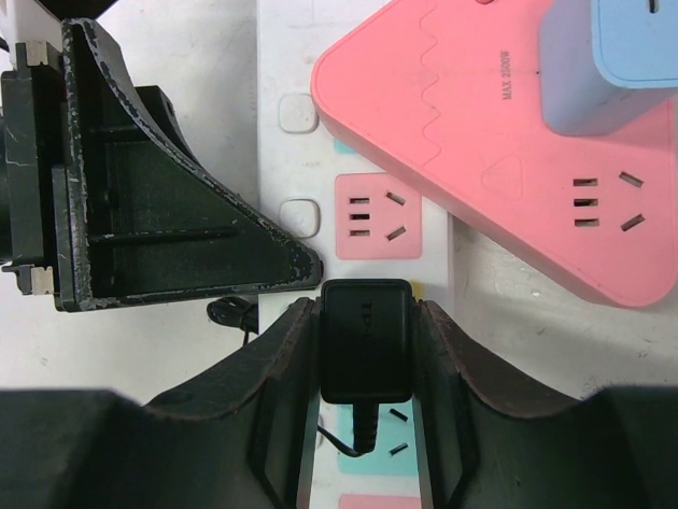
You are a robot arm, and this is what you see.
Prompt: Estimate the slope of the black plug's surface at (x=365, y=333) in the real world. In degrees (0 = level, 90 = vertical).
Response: 32 deg

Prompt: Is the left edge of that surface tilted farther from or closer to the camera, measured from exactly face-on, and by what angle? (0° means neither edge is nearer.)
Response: 0 deg

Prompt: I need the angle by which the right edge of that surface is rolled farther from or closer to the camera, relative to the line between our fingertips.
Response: 1 deg farther from the camera

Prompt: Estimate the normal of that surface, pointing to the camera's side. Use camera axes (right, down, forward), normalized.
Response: [-0.06, -0.25, -0.97]

